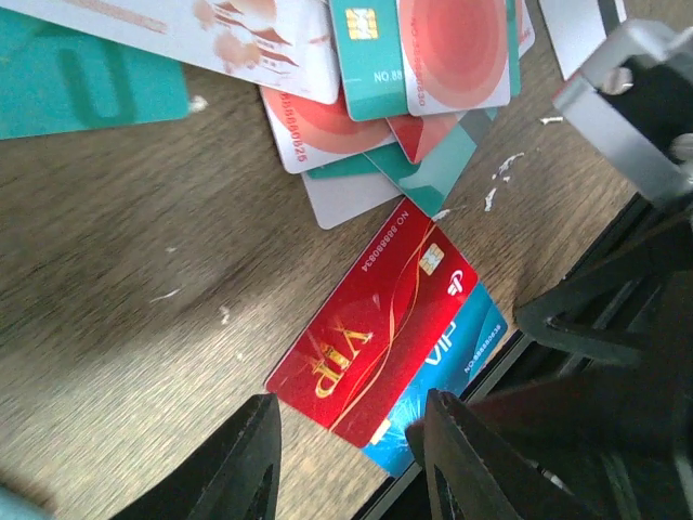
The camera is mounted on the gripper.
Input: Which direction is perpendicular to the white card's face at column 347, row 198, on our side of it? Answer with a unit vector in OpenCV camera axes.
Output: (0.50, 0.22, -0.84)
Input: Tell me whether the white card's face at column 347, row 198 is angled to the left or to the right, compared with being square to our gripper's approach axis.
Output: Right
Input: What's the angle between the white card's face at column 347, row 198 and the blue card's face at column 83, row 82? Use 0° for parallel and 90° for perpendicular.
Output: 1°
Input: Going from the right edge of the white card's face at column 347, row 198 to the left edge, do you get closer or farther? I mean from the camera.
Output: Closer
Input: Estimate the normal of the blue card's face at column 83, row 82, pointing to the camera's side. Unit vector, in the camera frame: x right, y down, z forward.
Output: (0.51, 0.19, -0.84)
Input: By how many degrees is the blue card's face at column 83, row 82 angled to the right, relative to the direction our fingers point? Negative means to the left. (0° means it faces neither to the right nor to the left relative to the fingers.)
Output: 32
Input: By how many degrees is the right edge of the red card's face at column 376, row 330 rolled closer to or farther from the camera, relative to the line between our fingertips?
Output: Farther by 31°
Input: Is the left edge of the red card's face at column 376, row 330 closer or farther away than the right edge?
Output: Closer
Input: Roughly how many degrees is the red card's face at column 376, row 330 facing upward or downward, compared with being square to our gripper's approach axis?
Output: Up by 12°
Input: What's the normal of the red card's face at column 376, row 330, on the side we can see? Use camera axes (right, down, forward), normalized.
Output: (0.50, 0.18, -0.85)
